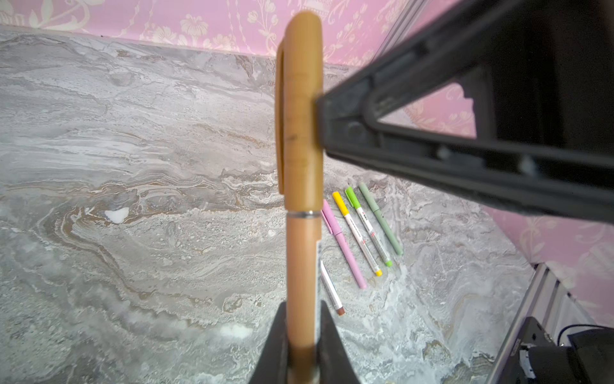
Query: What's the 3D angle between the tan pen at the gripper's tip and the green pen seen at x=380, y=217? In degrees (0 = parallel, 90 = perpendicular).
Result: 32°
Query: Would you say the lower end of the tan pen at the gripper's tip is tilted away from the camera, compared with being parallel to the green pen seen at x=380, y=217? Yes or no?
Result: yes
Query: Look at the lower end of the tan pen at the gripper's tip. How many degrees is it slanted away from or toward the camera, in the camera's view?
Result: 3° away
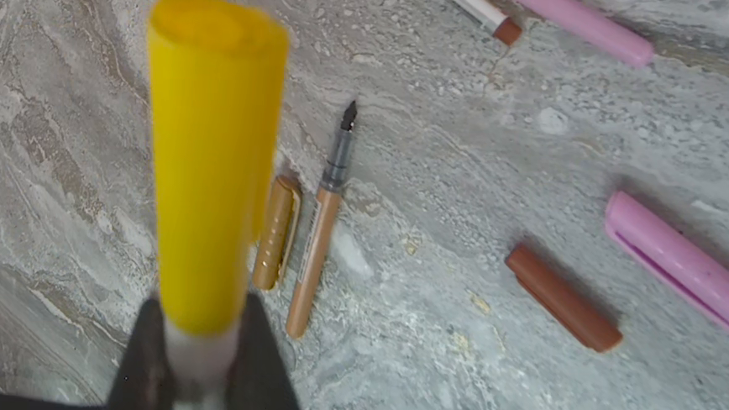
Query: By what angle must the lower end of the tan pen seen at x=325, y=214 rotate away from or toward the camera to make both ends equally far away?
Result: turn it 24° toward the camera
